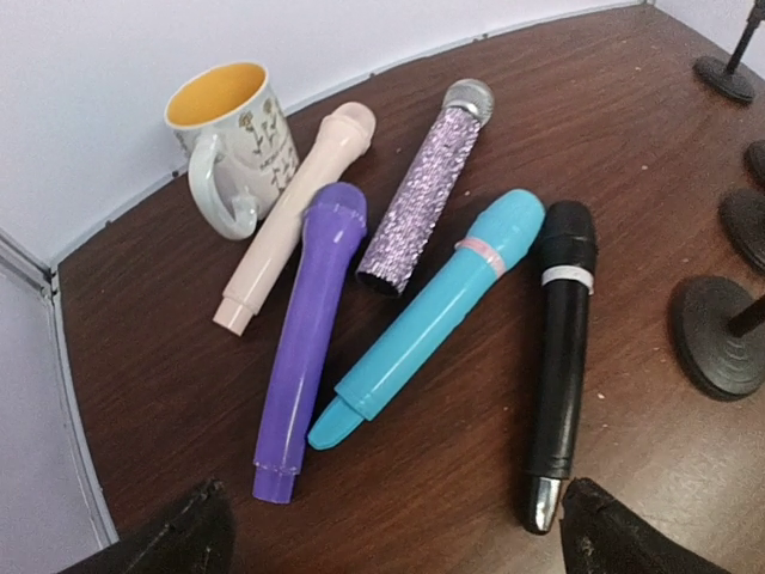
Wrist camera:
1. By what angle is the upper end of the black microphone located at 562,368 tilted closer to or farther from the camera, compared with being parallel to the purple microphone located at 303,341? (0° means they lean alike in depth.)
farther by 1°
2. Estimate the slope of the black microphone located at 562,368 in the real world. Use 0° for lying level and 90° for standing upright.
4°
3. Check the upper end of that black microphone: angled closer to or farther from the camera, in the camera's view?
farther
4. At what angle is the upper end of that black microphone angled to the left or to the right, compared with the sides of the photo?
right by 5°
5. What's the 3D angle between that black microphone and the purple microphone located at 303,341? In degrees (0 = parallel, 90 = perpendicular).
3°
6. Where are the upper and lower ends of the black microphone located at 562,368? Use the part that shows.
567,201 and 538,534
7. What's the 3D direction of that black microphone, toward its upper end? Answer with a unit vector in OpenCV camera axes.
[0.22, -0.90, 0.39]
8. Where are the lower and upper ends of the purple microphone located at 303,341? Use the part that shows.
270,502 and 344,183
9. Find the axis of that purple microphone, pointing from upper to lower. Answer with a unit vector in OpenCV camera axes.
[-0.17, 0.91, -0.39]
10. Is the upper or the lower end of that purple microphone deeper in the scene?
upper
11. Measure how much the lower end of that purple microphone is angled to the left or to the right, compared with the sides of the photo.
left by 13°
